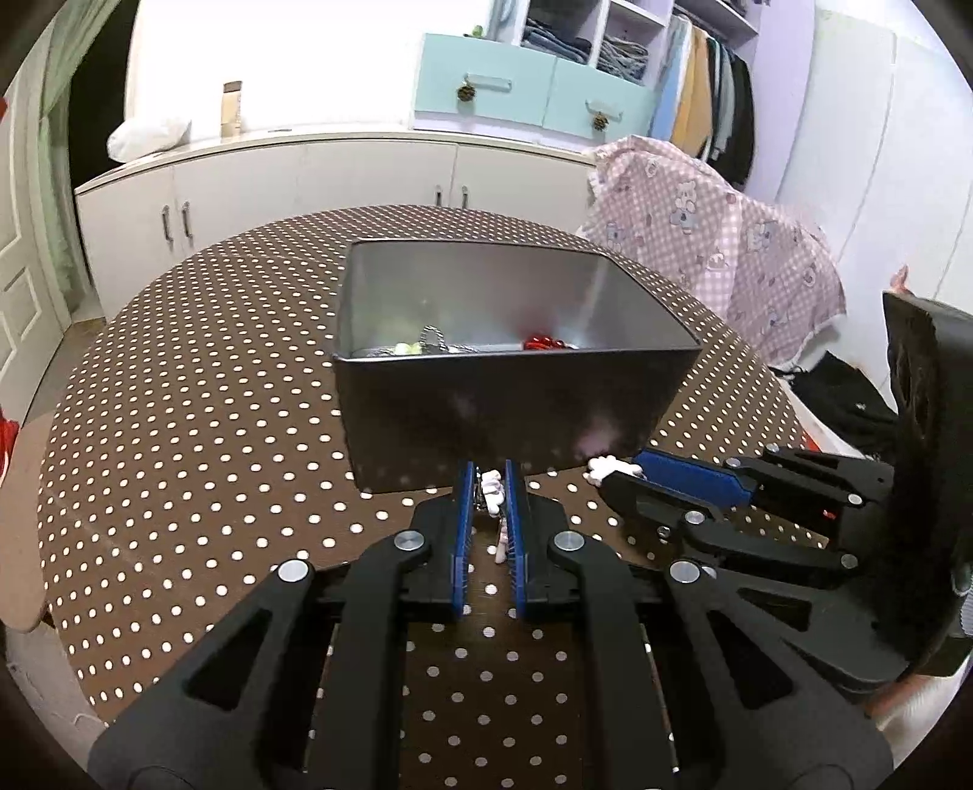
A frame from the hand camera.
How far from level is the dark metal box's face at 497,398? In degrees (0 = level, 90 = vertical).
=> 89 degrees
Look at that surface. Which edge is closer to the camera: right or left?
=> left
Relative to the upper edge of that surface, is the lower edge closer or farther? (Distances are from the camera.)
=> farther
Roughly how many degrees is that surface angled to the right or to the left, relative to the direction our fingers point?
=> right by 17 degrees
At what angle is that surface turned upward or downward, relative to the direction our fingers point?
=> down by 27 degrees
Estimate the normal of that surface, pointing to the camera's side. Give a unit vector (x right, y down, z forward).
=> x=0.26, y=0.68, z=-0.68
